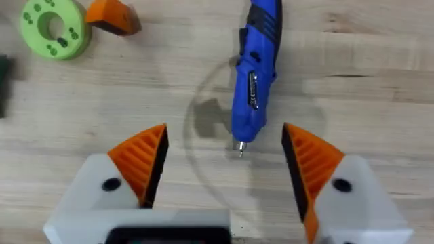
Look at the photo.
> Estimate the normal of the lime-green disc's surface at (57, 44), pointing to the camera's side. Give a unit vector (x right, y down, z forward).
x=-0.05, y=0.16, z=-0.99
